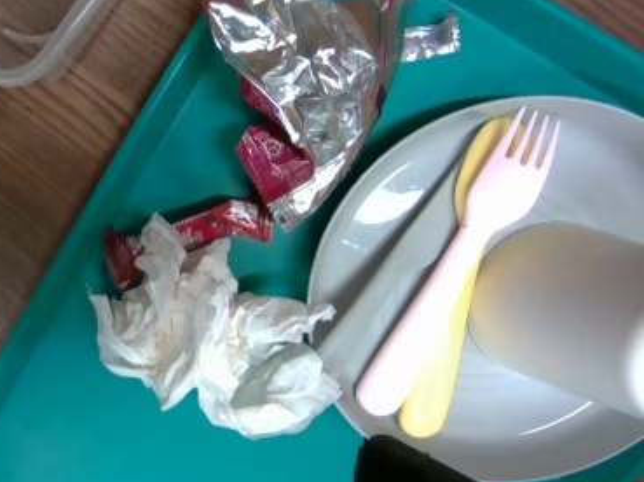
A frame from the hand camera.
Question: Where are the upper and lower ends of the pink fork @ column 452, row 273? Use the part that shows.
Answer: column 547, row 115 and column 368, row 411

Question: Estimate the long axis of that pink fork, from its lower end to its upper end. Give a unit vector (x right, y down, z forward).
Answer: (0.43, -0.90, -0.10)

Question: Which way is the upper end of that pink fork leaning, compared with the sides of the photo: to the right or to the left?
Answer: right

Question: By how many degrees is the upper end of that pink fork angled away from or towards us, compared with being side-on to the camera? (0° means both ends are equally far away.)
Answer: towards by 4°

